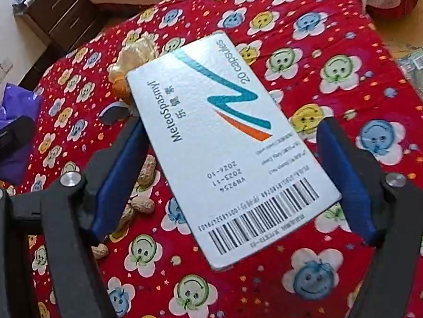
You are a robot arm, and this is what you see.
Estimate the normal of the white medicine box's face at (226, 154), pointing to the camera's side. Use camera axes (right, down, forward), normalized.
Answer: x=-0.11, y=-0.33, z=-0.94
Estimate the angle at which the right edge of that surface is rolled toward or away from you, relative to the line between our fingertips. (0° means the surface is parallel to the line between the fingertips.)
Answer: 3 degrees toward me
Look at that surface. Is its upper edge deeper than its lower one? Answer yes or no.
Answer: Yes
